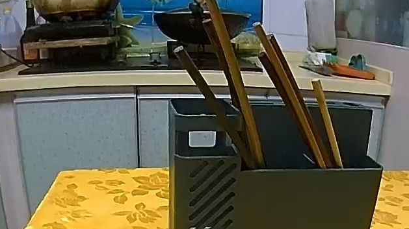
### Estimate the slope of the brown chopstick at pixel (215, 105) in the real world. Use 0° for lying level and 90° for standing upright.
53°

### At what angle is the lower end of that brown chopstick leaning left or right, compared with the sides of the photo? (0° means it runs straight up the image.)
32° right

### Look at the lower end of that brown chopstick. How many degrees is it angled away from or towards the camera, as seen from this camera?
33° away from the camera

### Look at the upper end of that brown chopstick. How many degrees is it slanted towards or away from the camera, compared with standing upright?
25° towards the camera

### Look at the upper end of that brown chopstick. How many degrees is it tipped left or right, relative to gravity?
30° left

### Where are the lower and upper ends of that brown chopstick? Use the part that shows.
(252, 166) and (176, 46)

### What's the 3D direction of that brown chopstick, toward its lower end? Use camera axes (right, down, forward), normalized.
(0.47, 0.71, 0.52)

